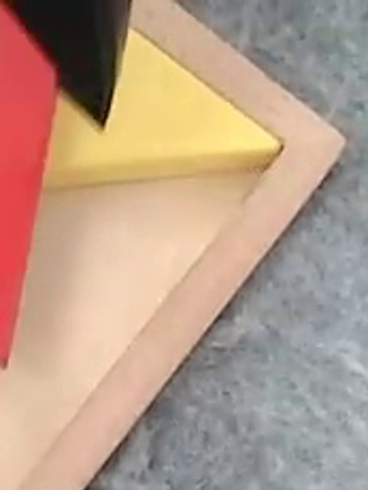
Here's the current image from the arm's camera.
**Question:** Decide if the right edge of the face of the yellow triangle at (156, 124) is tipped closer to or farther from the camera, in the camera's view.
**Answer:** farther

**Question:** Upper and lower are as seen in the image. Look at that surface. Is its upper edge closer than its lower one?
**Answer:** nope

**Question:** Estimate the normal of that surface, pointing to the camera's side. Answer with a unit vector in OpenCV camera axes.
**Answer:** (0.17, -0.34, -0.92)

